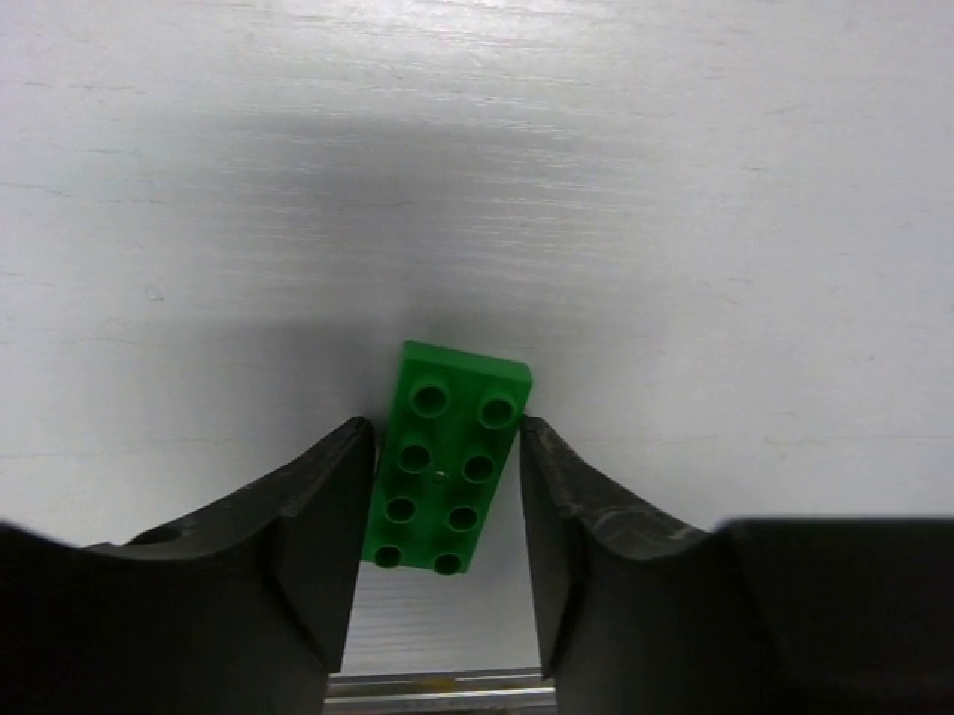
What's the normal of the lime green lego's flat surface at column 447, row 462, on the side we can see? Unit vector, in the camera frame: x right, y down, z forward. x=0.05, y=0.44, z=-0.90
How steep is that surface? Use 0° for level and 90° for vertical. 4°
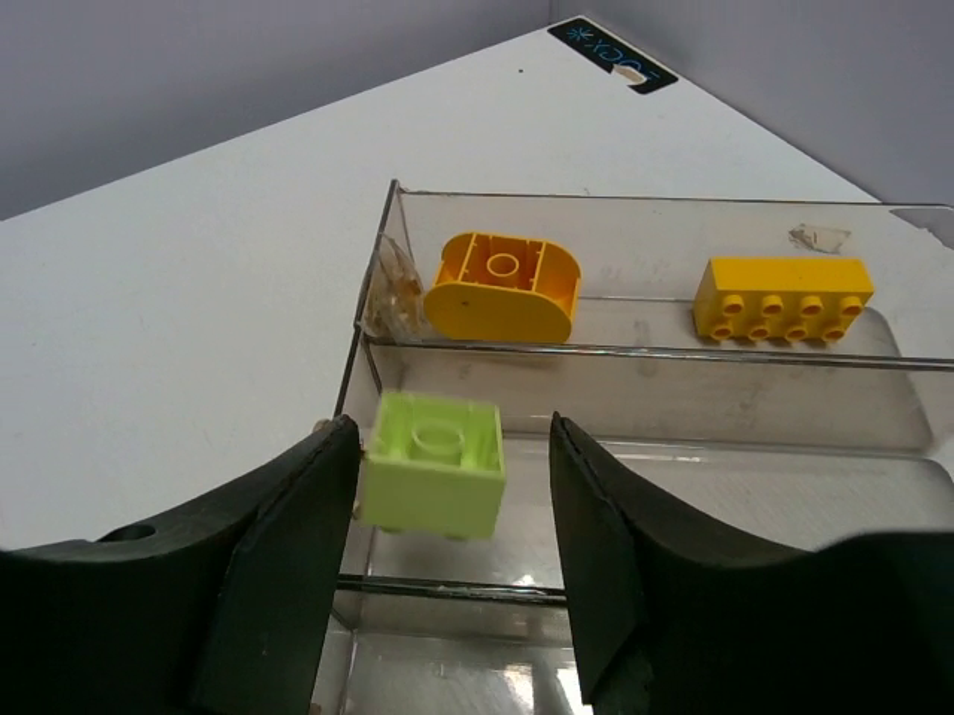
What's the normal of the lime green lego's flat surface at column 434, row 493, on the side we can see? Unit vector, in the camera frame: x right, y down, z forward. x=-0.12, y=0.49, z=-0.86
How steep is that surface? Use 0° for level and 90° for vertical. 65°
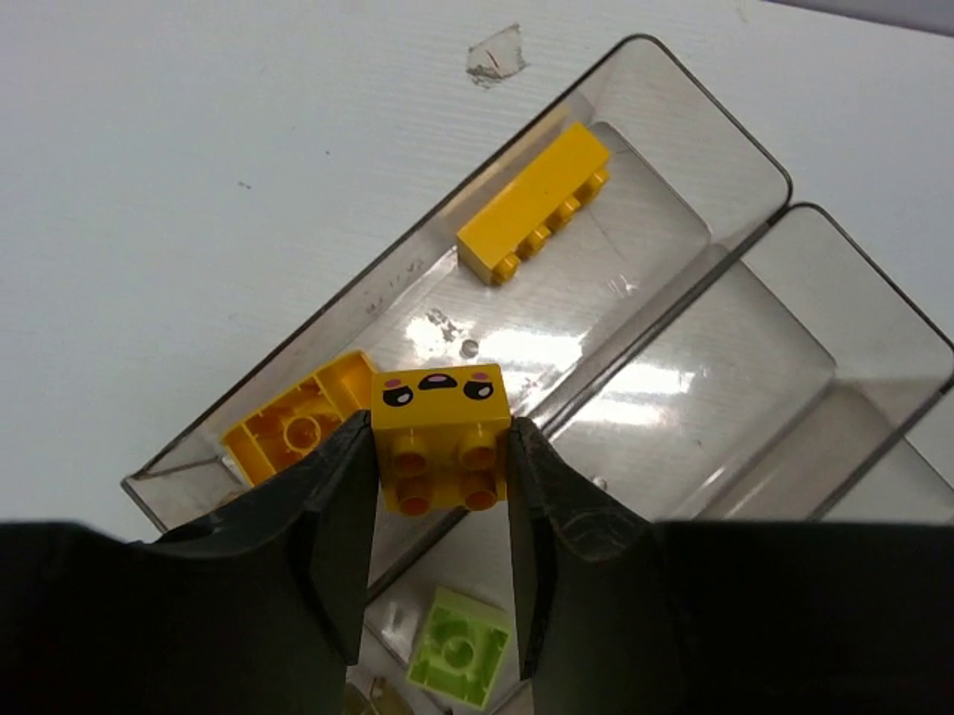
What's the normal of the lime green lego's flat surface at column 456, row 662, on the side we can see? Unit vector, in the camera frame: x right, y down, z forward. x=0.02, y=-0.15, z=-0.99
